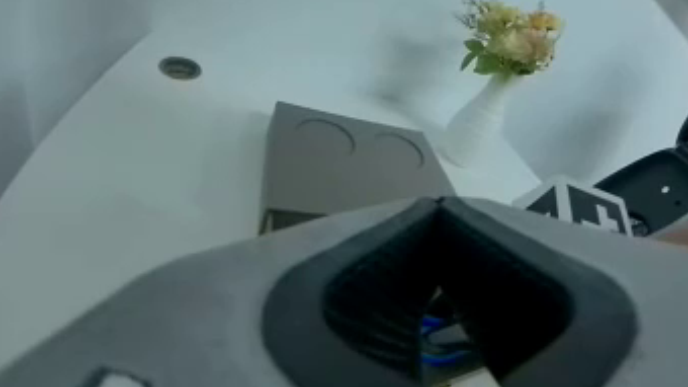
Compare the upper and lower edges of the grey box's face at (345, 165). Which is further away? Upper.
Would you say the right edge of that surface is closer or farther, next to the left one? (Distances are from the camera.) Farther.
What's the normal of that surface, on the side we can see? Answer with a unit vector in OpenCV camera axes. [0.31, -0.65, -0.69]
